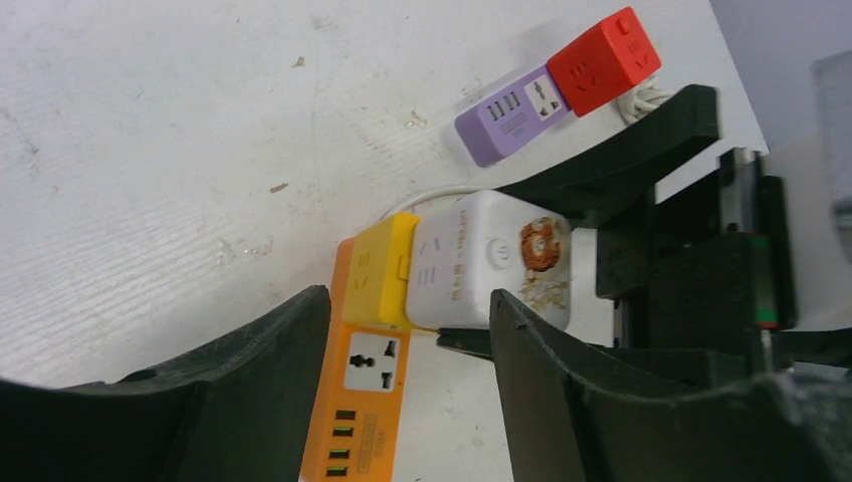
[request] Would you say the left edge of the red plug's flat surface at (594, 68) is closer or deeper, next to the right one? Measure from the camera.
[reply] deeper
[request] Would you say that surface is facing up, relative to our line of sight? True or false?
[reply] false
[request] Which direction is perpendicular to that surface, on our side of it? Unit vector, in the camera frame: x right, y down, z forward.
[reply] [-0.67, 0.52, -0.53]
